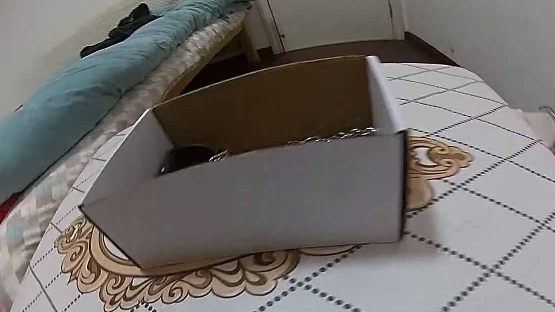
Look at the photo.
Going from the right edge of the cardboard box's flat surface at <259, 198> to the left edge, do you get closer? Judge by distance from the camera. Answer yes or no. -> No.
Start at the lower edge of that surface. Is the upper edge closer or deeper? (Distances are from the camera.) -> Closer.
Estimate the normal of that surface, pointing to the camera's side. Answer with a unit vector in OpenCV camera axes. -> (-0.09, 0.57, -0.81)
